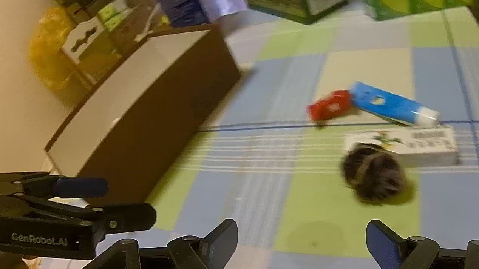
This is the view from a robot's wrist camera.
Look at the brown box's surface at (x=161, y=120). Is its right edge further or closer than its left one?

Further.

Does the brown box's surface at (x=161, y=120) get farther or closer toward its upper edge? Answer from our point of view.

Closer.

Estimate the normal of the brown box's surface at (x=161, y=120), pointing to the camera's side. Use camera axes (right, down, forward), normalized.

[0.74, 0.20, -0.65]

